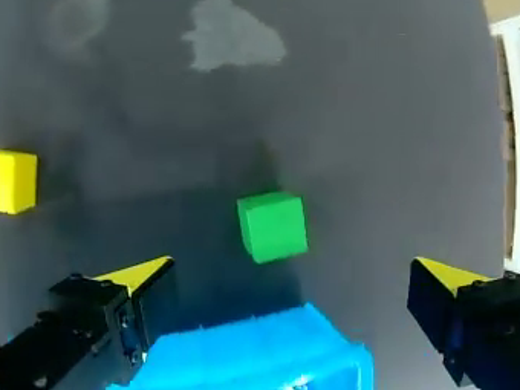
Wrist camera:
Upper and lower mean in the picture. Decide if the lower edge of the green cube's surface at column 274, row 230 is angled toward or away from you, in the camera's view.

Away.

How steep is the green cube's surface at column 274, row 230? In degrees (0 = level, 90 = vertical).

4°.

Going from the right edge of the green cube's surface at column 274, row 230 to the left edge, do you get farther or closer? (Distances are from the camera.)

Closer.

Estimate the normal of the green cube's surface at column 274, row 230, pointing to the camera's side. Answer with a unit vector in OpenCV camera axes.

x=0.17, y=0.20, z=-0.97

